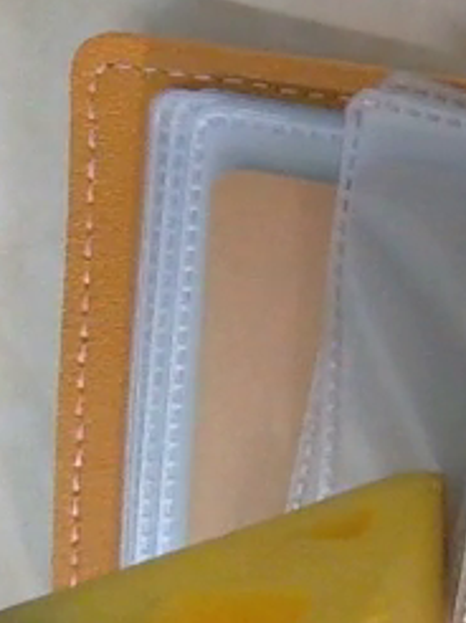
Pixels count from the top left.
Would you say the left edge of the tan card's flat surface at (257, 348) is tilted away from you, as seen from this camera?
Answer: Yes
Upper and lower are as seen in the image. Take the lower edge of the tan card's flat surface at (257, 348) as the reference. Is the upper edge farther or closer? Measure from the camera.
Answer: Closer
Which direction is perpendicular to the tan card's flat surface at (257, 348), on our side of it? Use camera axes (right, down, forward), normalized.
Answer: [-0.66, 0.21, -0.72]
